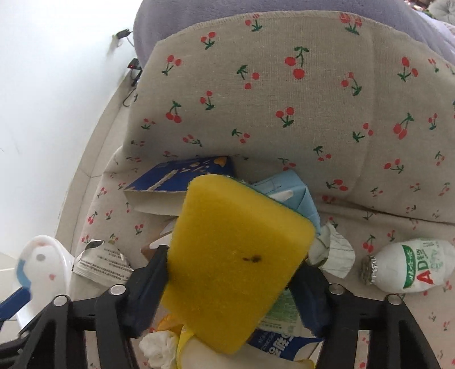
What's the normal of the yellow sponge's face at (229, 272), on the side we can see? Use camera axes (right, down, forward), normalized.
x=-0.35, y=0.06, z=-0.93
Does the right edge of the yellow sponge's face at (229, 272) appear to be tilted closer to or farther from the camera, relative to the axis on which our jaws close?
closer to the camera
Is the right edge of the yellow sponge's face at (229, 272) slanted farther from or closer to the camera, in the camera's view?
closer to the camera
